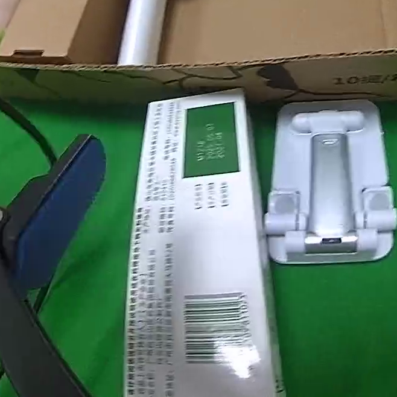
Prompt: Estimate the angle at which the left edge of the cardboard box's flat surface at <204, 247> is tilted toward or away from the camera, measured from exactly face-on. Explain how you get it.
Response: Normal (right, down, forward): (-0.27, -0.46, -0.85)
Result: Away from the camera by 16 degrees.

